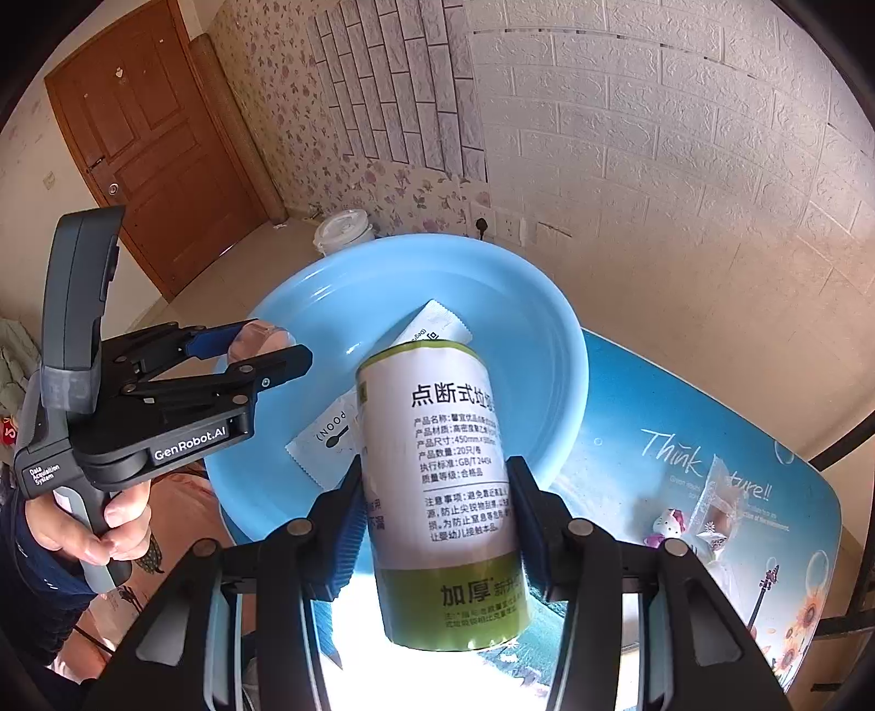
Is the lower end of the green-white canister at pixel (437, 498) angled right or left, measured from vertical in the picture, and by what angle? right by 6°
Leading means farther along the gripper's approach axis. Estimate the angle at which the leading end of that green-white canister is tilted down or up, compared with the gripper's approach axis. up by 50°
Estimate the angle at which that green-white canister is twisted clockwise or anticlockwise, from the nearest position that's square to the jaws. anticlockwise by 8°
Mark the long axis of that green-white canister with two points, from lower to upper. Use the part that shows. (455, 652) and (421, 340)
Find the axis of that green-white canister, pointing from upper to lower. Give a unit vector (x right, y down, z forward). [0.10, 0.88, -0.47]
